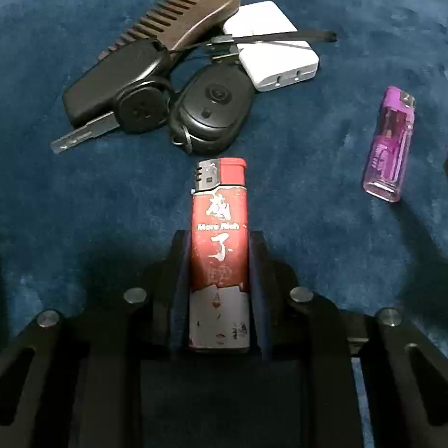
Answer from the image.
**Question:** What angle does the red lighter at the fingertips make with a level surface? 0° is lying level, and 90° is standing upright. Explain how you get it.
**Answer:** Ends: upper (217, 158); lower (219, 350)
Axis, lower to upper (right, down, forward): [-0.02, -0.96, 0.27]
Up: [0.06, -0.26, -0.96]
Result: 1 degree

